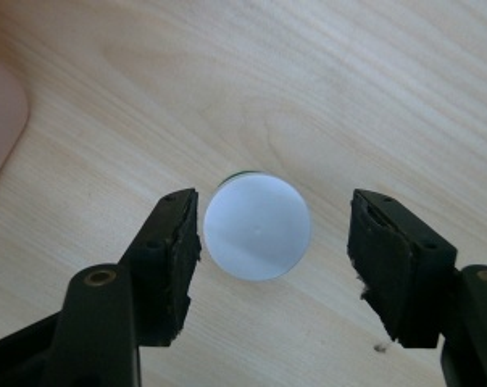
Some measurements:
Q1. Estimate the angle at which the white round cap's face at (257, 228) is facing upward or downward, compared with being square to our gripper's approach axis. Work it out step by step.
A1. Normal (right, down, forward): [-0.07, 0.04, -1.00]
Fingers: [-0.01, -0.31, 0.95]
Result: 16 deg up

